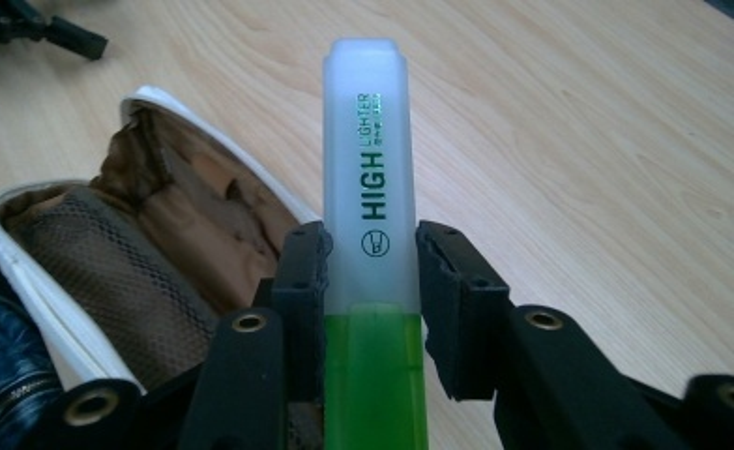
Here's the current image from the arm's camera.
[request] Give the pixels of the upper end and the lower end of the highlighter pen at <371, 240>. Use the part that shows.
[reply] <366, 38> and <376, 449>
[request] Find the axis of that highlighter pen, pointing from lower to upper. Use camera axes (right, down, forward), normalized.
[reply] (-0.02, -0.96, 0.28)
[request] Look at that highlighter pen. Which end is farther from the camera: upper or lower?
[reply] the upper end
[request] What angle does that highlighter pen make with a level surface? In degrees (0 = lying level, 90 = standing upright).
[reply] 7 degrees
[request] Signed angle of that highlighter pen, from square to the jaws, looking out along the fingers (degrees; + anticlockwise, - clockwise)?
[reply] 0
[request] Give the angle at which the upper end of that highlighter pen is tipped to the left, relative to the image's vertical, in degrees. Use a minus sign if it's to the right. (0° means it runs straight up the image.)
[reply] 1
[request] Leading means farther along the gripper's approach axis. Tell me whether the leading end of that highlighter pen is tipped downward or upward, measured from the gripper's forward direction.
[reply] upward
